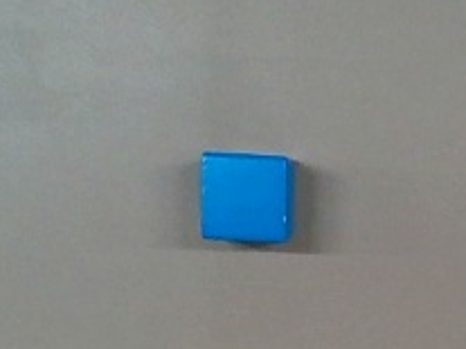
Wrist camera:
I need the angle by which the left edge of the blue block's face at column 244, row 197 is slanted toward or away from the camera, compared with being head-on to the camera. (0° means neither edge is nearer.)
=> 4° away.
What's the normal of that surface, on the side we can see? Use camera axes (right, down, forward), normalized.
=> x=-0.09, y=-0.02, z=-1.00
